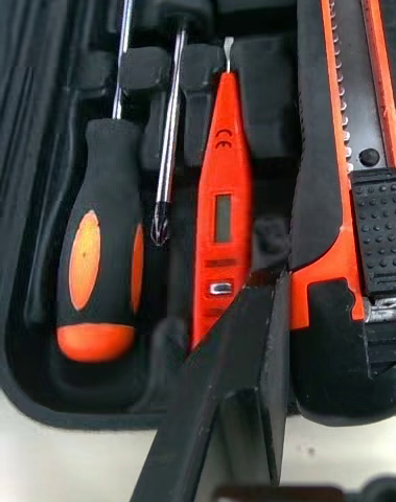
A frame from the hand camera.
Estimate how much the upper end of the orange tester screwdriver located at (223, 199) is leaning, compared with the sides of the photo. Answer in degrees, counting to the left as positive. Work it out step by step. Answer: Ends: upper (232, 38); lower (216, 348)
Result: -3
